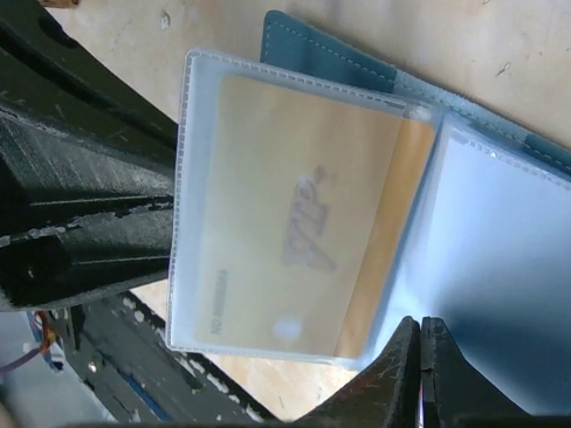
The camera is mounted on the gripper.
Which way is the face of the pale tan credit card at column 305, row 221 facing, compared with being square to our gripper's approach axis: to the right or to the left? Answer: Right.
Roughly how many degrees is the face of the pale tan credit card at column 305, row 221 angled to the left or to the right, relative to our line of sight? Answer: 0 degrees.
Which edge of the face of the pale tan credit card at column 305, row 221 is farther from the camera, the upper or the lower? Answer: Lower.
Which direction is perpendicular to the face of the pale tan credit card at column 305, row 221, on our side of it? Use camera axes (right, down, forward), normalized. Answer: x=-0.04, y=0.43, z=-0.90
